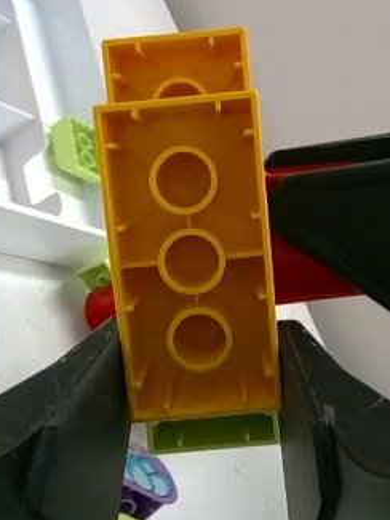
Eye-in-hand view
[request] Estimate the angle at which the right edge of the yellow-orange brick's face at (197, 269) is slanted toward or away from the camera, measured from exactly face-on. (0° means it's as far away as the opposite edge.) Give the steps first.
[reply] Normal (right, down, forward): [-0.08, 0.08, -0.99]
Result: 5° toward
